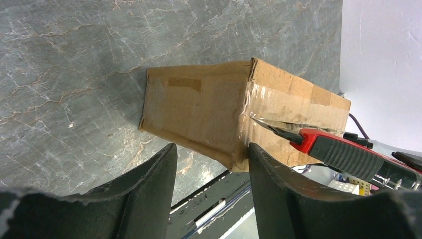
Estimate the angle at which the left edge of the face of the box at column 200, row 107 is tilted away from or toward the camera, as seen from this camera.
away by 54°
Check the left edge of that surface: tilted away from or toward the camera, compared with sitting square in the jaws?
away
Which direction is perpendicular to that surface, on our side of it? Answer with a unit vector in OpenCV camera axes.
x=-0.78, y=-0.06, z=-0.63
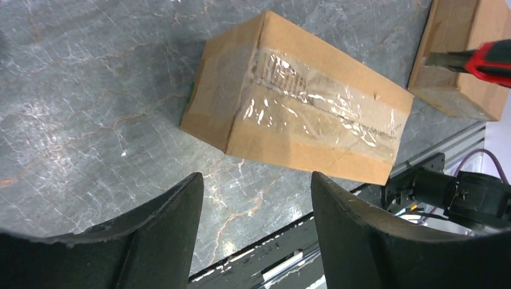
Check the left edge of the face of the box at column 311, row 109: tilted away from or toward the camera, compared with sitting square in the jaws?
toward
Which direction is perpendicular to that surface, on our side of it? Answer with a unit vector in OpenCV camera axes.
x=0.48, y=0.18, z=-0.86
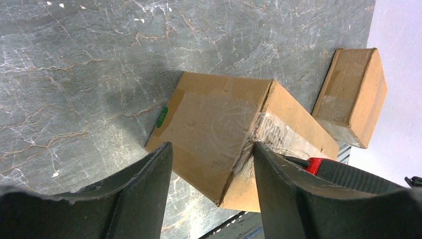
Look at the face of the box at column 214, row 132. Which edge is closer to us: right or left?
right
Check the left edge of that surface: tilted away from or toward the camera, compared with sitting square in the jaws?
away
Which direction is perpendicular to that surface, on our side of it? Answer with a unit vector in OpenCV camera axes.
x=-0.64, y=-0.39, z=-0.67
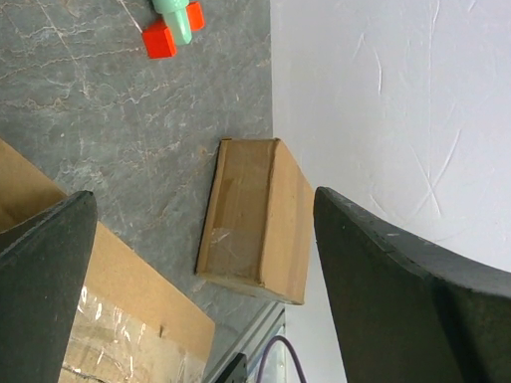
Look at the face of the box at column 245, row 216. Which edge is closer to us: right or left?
right
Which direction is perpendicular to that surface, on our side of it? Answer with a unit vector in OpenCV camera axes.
x=-0.32, y=-0.31, z=-0.90
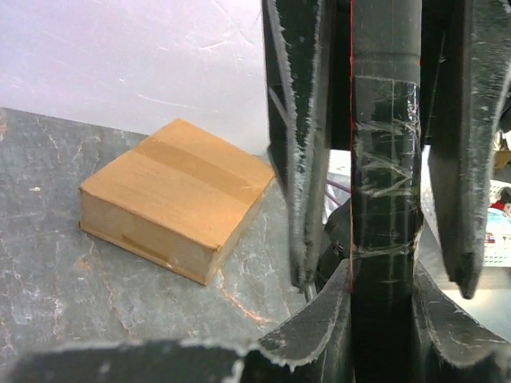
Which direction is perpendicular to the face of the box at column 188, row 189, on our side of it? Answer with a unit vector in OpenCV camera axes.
x=0.25, y=-0.69, z=-0.68
